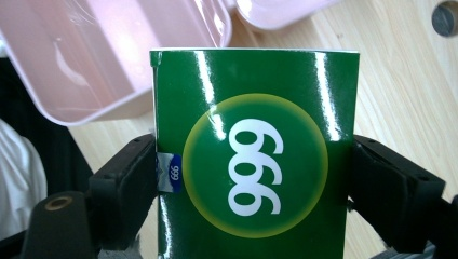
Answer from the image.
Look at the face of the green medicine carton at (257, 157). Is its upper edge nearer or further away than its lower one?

nearer

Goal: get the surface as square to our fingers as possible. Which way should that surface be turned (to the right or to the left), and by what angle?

turn it 2° right

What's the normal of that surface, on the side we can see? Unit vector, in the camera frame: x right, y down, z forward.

x=-0.03, y=0.12, z=-0.99

